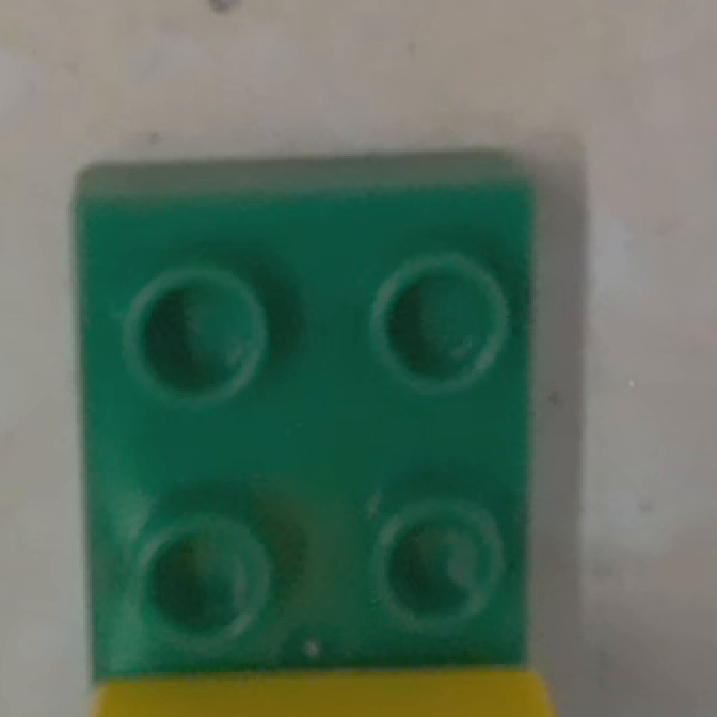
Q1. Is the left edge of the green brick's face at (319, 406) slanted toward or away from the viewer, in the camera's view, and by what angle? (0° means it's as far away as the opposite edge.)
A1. 3 degrees toward

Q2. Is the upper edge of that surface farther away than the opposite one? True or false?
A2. False

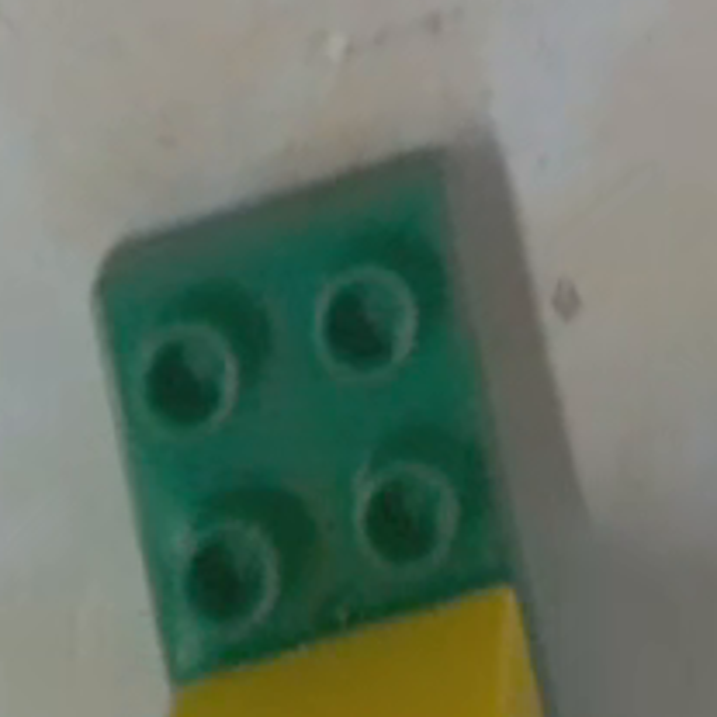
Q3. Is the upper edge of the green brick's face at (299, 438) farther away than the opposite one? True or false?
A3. False

